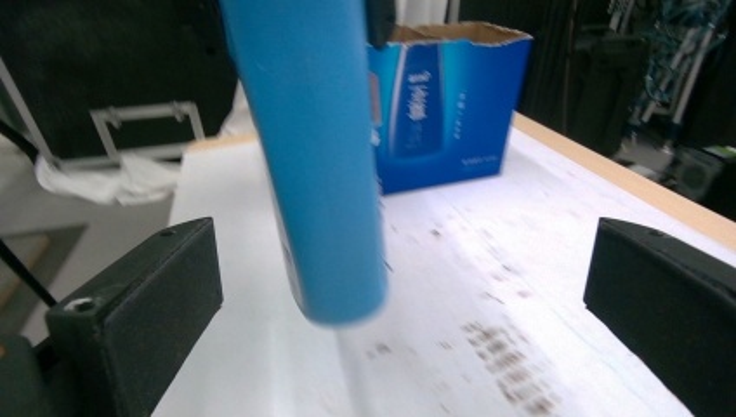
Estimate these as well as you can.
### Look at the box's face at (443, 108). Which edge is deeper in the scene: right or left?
right

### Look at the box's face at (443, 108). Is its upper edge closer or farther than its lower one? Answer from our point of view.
closer

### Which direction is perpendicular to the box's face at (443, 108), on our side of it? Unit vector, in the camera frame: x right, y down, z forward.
x=0.30, y=0.54, z=-0.79

